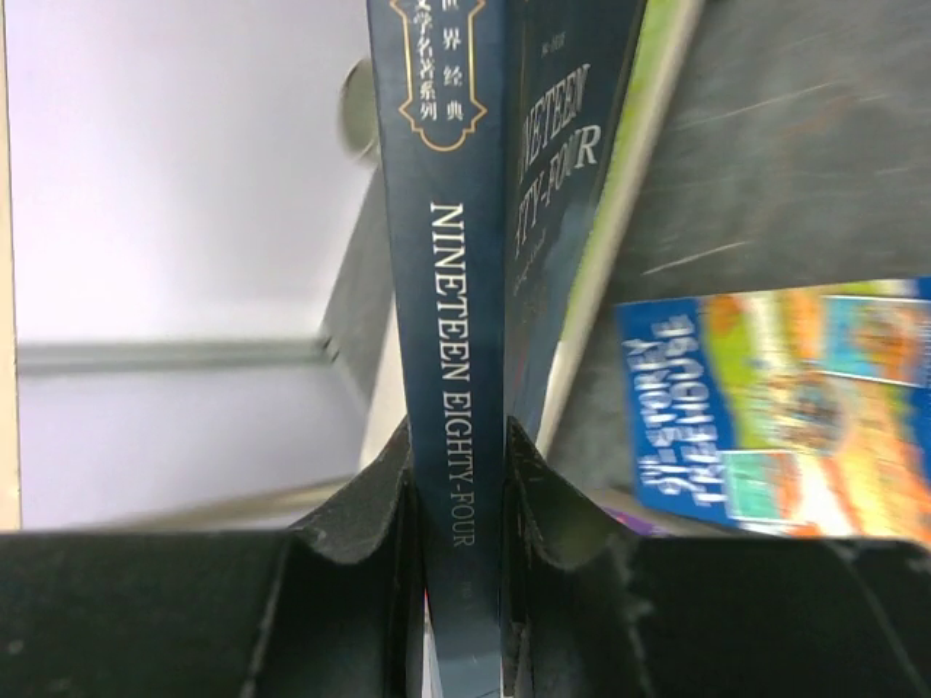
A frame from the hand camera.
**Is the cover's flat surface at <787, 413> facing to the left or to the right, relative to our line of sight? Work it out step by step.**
Normal (right, down, forward): [-0.77, 0.07, -0.63]
Result: Left.

